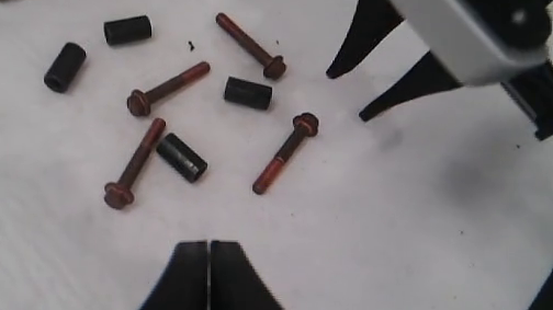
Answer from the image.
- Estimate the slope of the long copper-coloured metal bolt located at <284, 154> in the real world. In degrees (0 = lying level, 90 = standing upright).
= 1 degree
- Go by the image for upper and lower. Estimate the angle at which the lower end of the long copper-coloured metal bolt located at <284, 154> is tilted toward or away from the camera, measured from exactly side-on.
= 32 degrees toward
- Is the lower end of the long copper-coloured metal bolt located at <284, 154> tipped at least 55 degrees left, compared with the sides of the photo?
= no
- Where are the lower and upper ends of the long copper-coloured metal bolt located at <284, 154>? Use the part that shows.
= <255, 192> and <314, 115>
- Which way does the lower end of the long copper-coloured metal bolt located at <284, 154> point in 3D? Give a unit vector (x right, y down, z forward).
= (-0.52, 0.69, -0.51)
